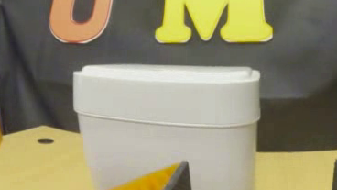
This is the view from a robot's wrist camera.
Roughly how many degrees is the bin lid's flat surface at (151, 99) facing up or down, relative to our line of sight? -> 8° down
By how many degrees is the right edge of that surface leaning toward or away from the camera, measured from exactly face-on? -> 18° toward
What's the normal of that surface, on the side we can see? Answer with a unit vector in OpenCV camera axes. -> x=-0.25, y=0.12, z=-0.96
